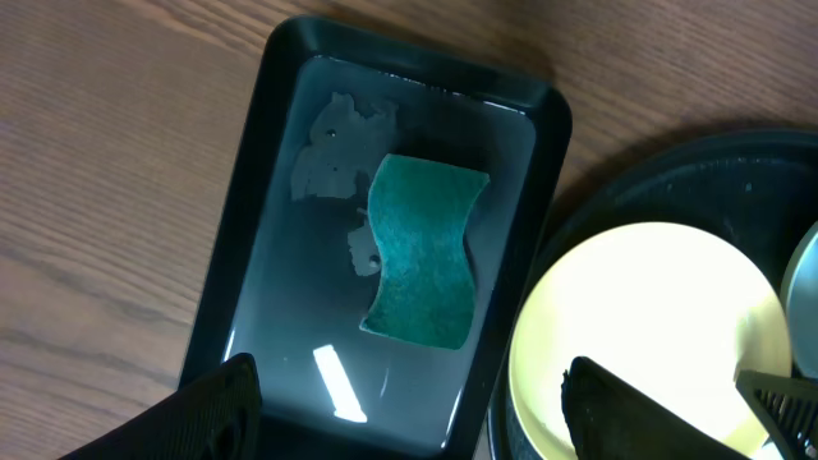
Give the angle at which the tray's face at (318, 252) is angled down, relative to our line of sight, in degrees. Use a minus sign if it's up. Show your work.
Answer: Normal (right, down, forward): (-0.01, 0.04, -1.00)
Result: 5
